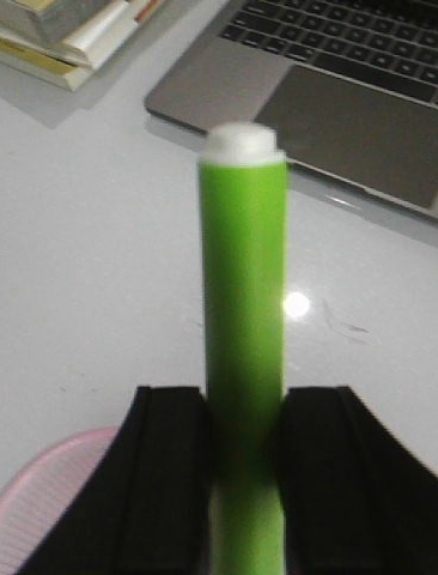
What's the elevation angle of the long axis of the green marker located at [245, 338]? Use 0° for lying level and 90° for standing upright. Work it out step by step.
Ends: lower [250, 574]; upper [241, 123]
Axis, upper to lower (right, down, forward): (0.03, 0.92, 0.40)
Up: (-0.10, -0.48, -0.87)
Result: 52°
